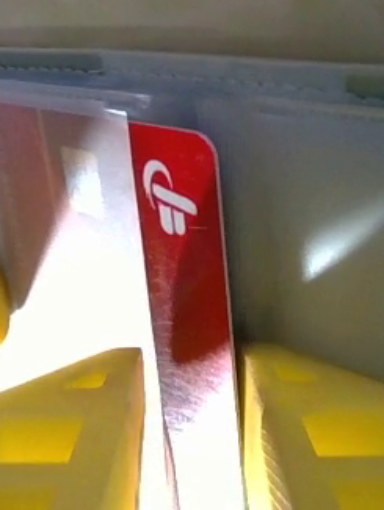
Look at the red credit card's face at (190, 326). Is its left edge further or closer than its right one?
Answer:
further
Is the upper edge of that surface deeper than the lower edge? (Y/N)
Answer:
N
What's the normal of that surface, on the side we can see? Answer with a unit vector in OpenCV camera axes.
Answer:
(-0.59, 0.43, -0.69)
